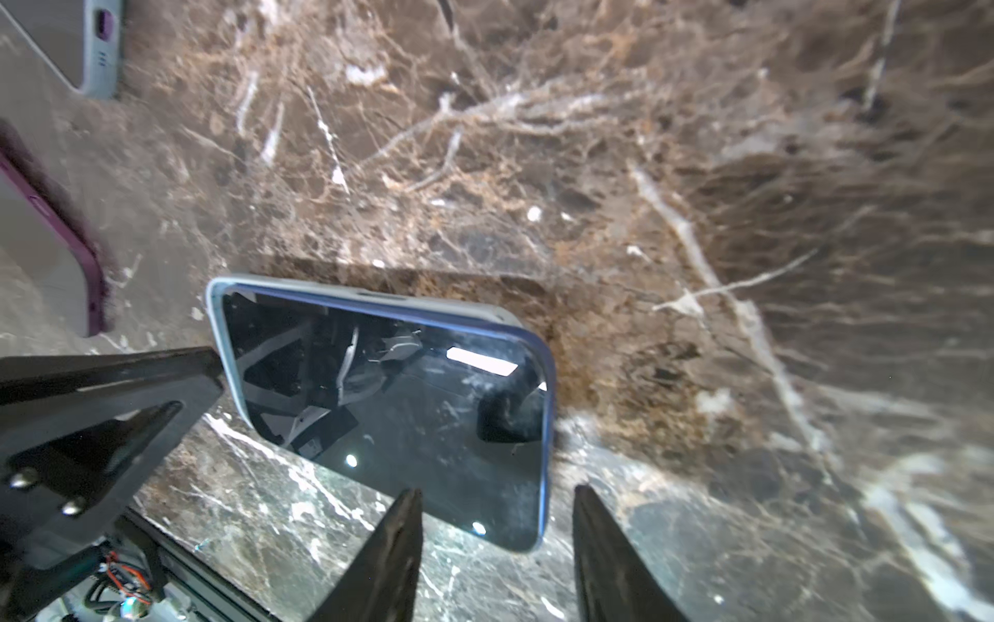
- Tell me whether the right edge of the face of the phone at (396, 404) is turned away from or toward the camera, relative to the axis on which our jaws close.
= toward
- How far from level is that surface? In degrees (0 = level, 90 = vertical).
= 3 degrees
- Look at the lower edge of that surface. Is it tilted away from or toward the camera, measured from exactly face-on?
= away
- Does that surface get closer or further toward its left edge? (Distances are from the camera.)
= further
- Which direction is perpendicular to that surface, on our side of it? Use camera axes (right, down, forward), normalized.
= (-0.39, 0.33, -0.86)
